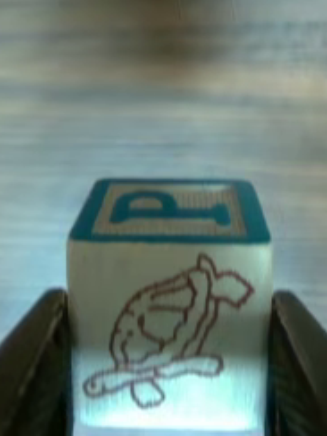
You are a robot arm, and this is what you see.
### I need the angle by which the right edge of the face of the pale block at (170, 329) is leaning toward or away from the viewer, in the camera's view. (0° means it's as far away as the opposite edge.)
1 deg away

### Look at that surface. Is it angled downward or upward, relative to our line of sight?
Down

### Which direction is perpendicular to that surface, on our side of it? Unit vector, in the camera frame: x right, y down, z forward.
(0.00, 0.22, -0.98)

